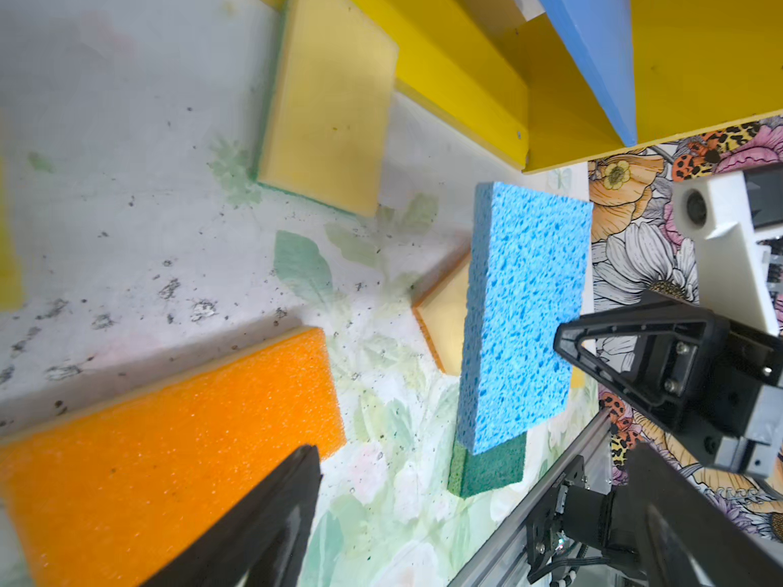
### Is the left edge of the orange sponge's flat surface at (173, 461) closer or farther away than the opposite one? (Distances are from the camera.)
Closer

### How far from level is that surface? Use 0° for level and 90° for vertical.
0°

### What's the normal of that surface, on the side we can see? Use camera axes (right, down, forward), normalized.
x=0.66, y=-0.02, z=-0.75

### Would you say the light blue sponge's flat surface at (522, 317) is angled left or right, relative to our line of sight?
Right

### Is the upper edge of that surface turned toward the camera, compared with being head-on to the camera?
Yep

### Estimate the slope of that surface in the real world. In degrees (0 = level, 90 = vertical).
20°

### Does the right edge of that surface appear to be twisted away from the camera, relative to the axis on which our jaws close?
Yep

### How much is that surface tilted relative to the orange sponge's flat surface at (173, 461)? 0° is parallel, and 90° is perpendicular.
20°

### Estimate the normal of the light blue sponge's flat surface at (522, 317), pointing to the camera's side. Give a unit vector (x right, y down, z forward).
x=0.42, y=0.20, z=-0.88

